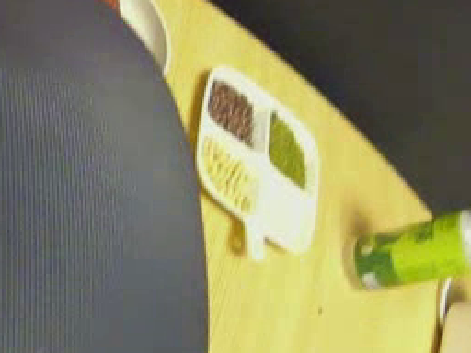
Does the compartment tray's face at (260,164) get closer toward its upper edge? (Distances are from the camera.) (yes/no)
No.
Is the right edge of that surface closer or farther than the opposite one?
Farther.
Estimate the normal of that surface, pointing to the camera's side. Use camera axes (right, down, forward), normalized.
(0.70, -0.35, -0.62)
